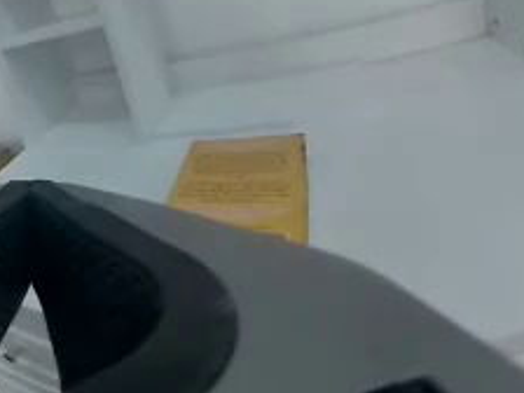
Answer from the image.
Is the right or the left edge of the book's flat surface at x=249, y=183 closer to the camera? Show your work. Normal (right, down, forward): x=-0.11, y=-0.76, z=-0.64
Result: The right edge
